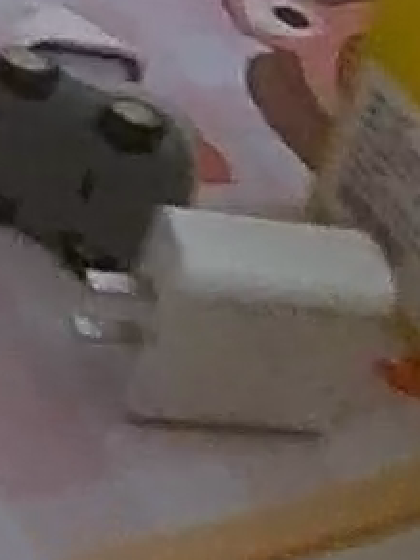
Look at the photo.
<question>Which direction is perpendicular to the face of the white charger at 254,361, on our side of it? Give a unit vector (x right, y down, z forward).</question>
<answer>x=0.22, y=0.61, z=-0.76</answer>
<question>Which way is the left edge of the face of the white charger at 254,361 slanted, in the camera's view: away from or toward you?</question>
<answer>toward</answer>
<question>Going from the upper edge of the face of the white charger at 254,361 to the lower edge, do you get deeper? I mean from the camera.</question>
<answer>yes</answer>
